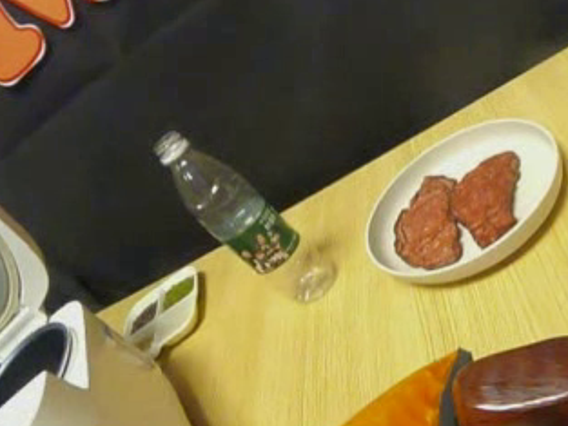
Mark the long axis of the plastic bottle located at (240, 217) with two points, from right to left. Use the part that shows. (325, 292) and (161, 137)
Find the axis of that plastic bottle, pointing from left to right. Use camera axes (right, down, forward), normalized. [0.65, 0.70, 0.30]
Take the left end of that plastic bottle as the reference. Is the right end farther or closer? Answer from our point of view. farther
